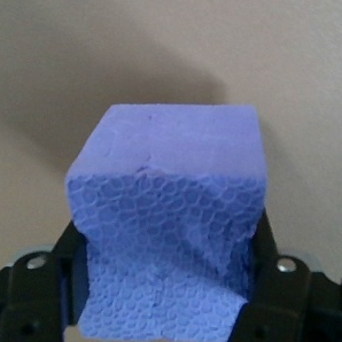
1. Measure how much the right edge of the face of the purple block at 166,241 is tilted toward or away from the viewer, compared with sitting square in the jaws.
0°
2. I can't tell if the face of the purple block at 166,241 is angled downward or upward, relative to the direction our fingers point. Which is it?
down
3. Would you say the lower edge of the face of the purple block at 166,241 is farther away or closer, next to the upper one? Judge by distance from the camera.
farther away
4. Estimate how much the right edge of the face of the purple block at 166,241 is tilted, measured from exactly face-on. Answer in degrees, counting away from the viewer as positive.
-5
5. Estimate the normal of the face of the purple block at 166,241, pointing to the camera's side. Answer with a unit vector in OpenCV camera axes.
x=-0.07, y=0.46, z=-0.88
